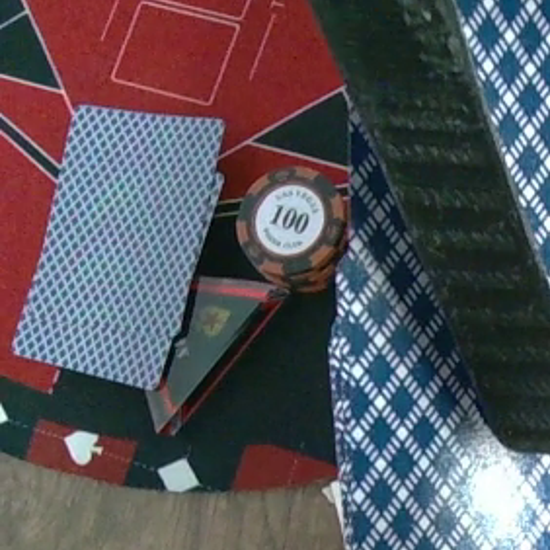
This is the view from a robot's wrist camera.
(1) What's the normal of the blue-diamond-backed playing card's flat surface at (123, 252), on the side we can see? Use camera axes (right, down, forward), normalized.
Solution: x=-0.49, y=-0.28, z=-0.83
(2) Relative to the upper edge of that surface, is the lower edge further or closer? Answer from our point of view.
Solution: Closer.
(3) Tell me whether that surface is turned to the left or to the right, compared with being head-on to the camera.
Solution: Left.
